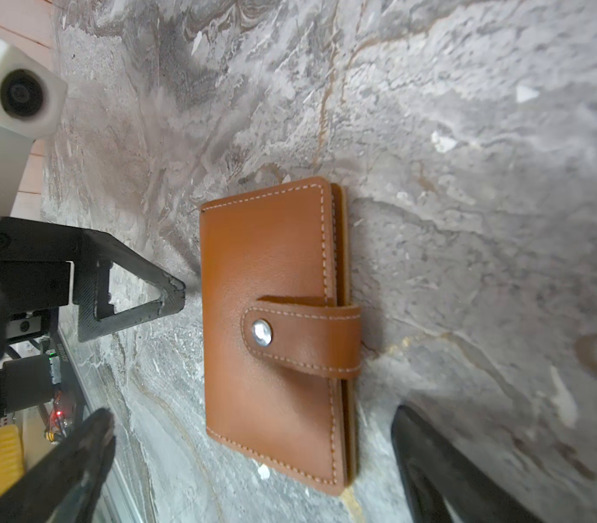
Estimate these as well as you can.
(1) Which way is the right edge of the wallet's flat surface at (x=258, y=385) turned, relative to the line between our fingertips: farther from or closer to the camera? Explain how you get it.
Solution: Normal (right, down, forward): (-0.49, 0.04, -0.87)
Line between the fingertips: (0.99, 0.00, 0.17)
Result: Closer.
